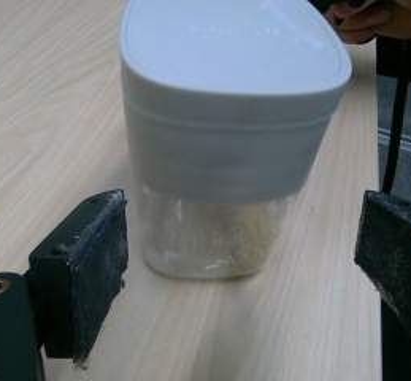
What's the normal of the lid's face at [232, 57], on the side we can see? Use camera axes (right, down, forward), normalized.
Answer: x=0.07, y=-0.63, z=-0.77
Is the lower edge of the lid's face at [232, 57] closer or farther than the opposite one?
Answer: closer
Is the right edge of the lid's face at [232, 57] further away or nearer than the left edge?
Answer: further away
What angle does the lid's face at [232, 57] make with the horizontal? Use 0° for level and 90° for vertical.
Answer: 1 deg
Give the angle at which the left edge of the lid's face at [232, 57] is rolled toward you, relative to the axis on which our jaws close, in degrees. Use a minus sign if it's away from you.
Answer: 5
